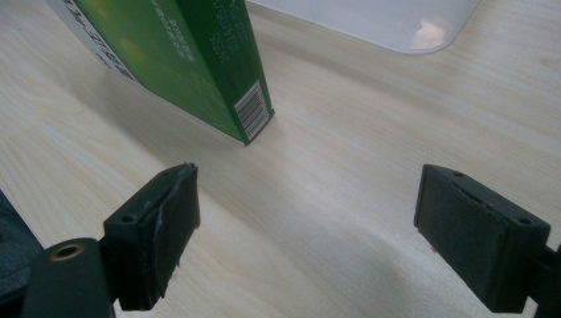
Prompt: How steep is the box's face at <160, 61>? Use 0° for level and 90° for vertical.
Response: 90 deg

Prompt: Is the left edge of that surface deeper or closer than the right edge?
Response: deeper

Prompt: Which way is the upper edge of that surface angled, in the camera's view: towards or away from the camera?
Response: towards

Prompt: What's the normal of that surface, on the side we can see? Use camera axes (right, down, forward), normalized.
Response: [-0.58, 0.74, -0.34]

